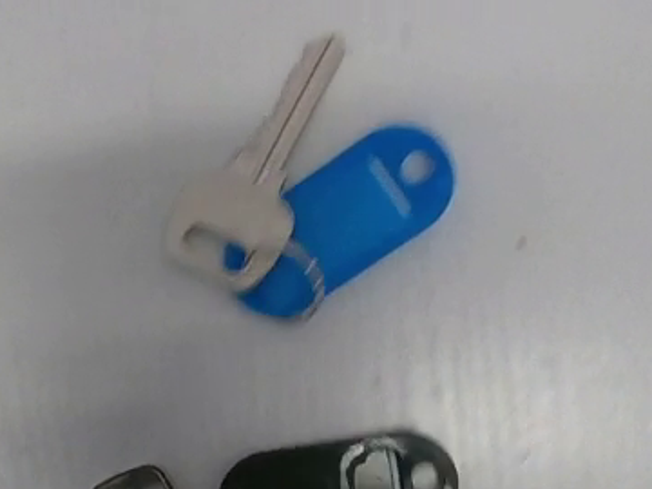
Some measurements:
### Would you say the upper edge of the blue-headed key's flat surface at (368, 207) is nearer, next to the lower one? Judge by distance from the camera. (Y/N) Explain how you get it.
Normal (right, down, forward): x=0.02, y=-0.20, z=-0.98
Result: N

